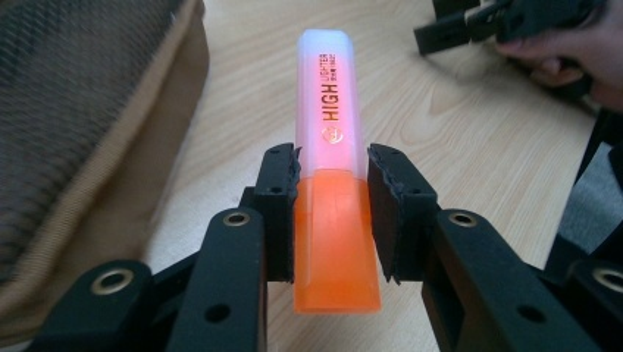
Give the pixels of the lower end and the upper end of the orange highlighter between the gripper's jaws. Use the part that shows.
340,312 and 321,28
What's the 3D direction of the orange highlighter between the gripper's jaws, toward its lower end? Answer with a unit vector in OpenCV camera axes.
(0.03, 0.90, -0.44)
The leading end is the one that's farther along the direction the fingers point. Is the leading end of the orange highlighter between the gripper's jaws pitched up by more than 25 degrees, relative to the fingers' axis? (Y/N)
Y
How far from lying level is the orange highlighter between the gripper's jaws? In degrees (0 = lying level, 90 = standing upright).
10 degrees
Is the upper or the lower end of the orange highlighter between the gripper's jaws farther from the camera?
The upper end
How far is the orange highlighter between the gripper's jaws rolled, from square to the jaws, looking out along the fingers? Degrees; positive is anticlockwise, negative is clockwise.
3
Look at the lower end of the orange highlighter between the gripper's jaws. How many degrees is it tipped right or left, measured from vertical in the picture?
Right by 4 degrees
